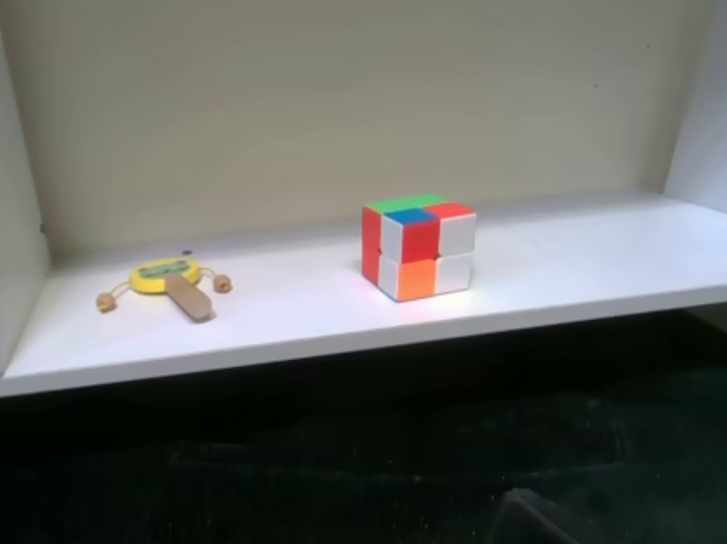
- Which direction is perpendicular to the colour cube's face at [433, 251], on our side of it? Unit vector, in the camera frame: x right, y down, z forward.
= [0.42, 0.39, -0.82]
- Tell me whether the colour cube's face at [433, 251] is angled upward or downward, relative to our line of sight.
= Downward.
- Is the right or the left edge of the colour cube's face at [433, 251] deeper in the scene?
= The right edge.
